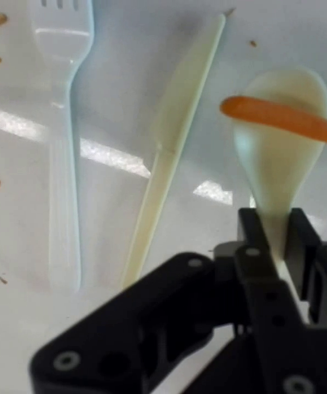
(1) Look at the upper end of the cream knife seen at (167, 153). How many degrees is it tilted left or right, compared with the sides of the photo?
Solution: 17 degrees right
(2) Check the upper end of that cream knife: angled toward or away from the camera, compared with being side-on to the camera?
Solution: toward
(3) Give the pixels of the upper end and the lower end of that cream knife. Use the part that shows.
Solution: (209, 9) and (127, 289)
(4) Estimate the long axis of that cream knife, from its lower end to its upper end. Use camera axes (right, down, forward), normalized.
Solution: (0.27, -0.90, -0.35)
